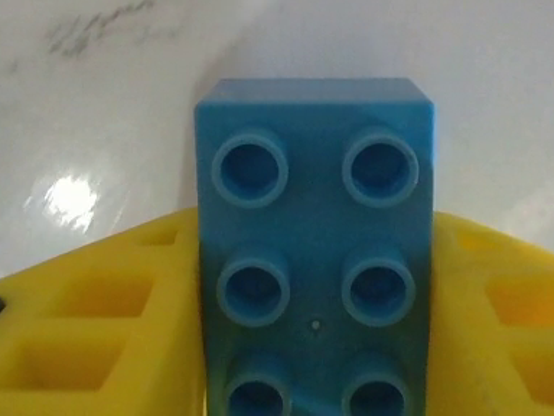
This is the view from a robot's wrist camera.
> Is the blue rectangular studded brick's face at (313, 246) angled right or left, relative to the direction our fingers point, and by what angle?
1 deg right
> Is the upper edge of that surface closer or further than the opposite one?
closer
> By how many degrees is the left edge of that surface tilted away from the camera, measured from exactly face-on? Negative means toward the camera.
0
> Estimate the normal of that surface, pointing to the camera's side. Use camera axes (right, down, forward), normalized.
[-0.06, 0.34, -0.94]
